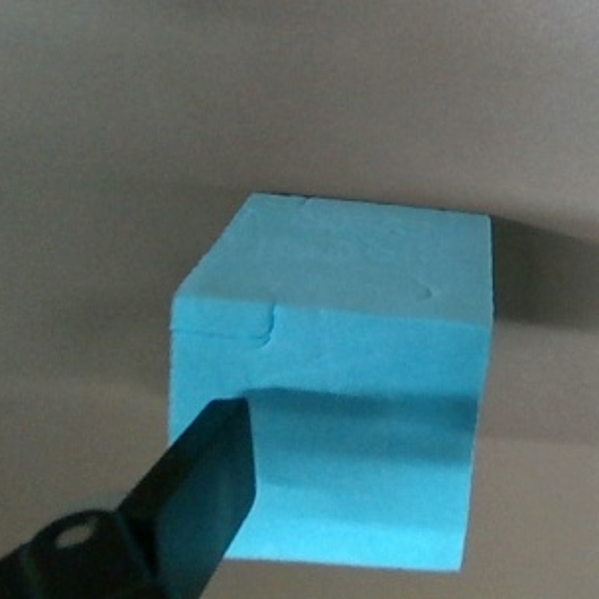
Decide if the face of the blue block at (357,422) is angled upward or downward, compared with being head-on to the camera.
Down
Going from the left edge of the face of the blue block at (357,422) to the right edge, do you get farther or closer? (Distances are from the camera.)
Closer
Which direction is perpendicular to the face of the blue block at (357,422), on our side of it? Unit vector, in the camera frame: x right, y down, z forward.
[-0.21, 0.44, -0.87]
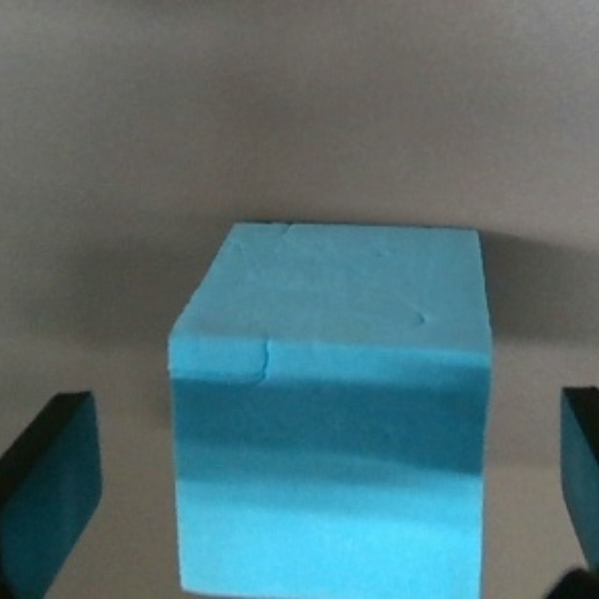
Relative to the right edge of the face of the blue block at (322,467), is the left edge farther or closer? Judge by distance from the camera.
Farther
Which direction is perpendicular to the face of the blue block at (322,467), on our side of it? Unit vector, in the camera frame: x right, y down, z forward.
[-0.17, 0.44, -0.88]
